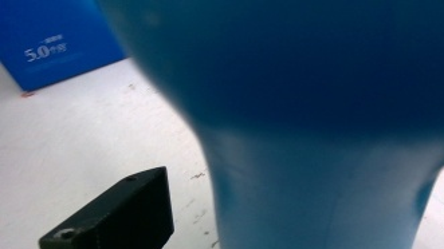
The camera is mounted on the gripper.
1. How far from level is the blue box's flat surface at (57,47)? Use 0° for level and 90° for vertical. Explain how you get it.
Normal (right, down, forward): x=0.56, y=0.44, z=-0.70
Up: x=-0.17, y=-0.76, z=-0.63
Result: 89°
